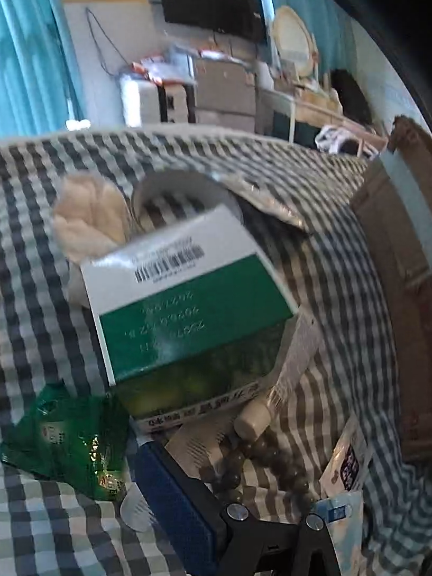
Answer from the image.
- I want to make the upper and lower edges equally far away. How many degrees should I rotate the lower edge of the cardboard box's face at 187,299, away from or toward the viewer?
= turn it 28° away from the viewer
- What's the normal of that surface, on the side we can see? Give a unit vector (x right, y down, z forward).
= x=-0.02, y=-0.49, z=-0.87
